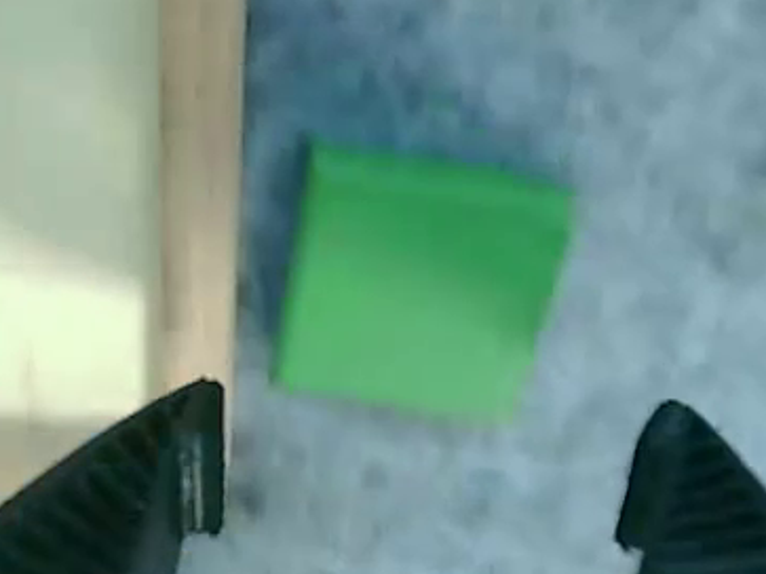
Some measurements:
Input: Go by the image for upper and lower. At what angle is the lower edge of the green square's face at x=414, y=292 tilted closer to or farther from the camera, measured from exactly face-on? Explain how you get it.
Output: Normal (right, down, forward): (0.05, 0.45, -0.89)
Result: 27° farther from the camera
